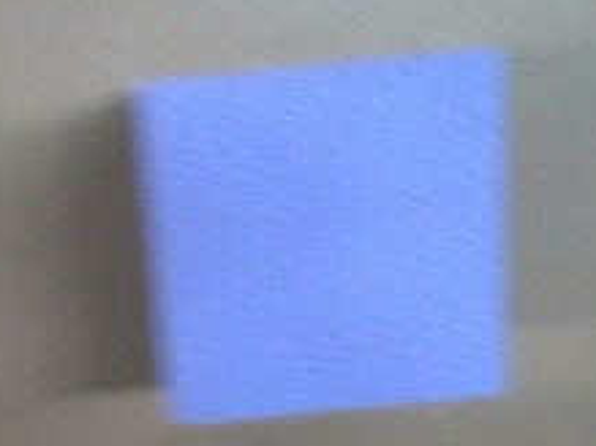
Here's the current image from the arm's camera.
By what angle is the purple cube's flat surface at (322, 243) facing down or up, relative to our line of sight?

8° down

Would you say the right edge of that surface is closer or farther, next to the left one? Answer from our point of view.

farther

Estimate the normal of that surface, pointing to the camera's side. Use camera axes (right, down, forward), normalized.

[0.14, 0.11, -0.98]

